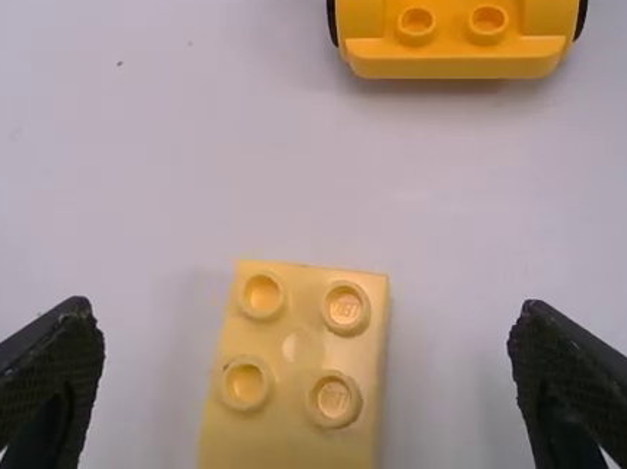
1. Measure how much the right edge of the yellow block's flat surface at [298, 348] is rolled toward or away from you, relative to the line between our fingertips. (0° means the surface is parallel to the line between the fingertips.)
8° toward
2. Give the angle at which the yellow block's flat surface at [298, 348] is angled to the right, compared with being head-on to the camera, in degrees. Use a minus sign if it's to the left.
-8
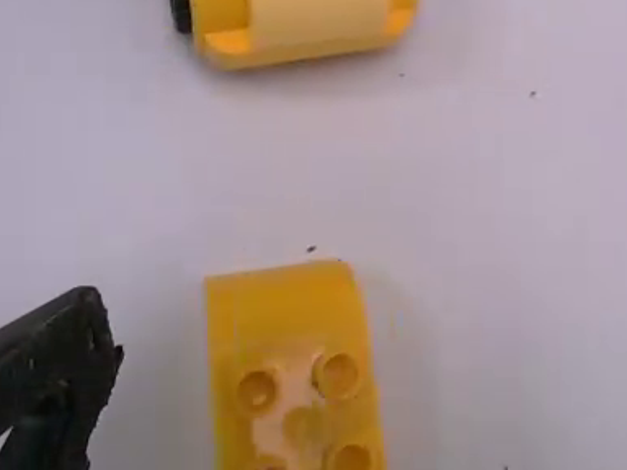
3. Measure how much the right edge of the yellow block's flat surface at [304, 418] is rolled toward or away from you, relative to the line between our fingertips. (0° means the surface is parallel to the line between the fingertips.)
17° away
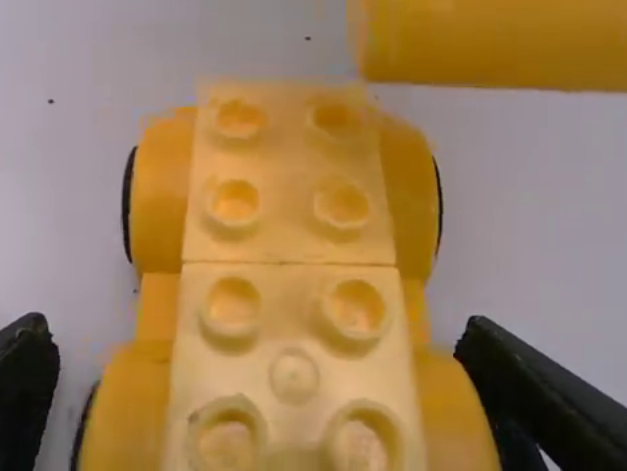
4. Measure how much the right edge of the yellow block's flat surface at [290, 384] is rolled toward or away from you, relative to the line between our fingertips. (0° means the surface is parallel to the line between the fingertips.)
1° away
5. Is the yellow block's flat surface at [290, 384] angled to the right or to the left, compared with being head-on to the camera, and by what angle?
4° right
